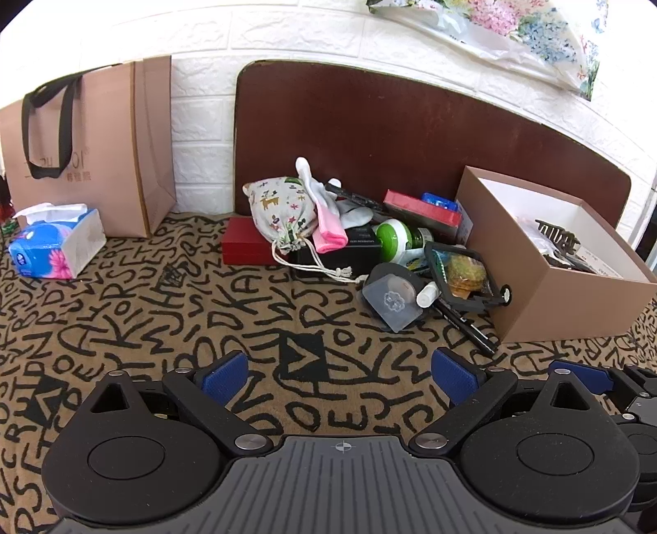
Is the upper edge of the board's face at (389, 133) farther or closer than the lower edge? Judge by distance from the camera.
closer

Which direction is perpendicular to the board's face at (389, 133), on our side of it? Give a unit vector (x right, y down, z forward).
x=0.02, y=0.56, z=-0.83

